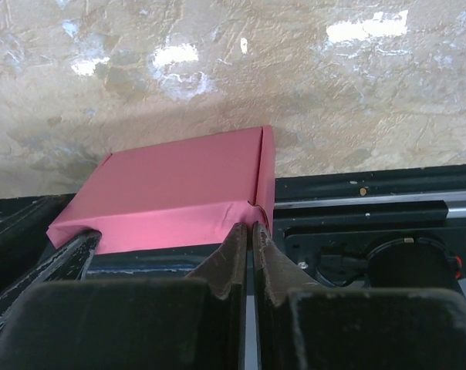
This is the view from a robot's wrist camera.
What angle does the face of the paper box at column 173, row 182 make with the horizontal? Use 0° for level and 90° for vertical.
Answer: 87°
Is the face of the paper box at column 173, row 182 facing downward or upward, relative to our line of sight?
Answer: up
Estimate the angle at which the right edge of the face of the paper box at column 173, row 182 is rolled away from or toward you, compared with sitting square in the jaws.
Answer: 13° toward
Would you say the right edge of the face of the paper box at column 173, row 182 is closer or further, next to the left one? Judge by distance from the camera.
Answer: closer
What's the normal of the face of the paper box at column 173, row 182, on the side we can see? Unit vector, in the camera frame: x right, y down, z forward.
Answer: x=-0.26, y=-0.78, z=-0.56
